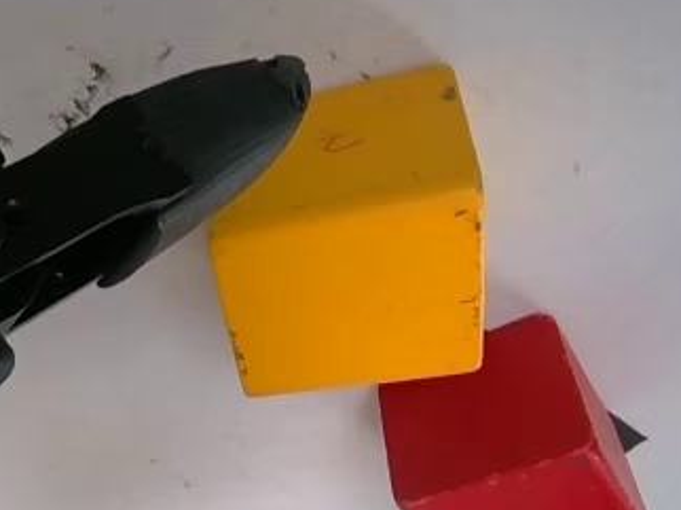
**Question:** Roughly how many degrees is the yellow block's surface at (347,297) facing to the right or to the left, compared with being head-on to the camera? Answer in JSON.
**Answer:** {"direction": "right", "degrees": 3}

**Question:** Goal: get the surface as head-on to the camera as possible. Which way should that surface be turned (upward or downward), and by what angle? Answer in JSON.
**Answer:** {"turn": "up", "degrees": 35}

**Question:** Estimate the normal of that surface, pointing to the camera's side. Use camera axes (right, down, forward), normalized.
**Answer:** x=0.04, y=0.54, z=-0.84

